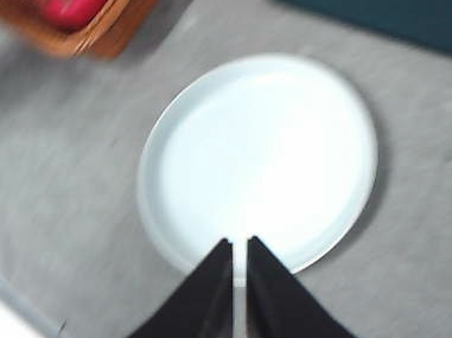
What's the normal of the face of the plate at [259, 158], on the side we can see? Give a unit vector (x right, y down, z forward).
x=-0.36, y=-0.37, z=-0.86
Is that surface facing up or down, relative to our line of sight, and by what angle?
Up by 24°.
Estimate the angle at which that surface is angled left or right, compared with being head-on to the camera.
Left by 19°.
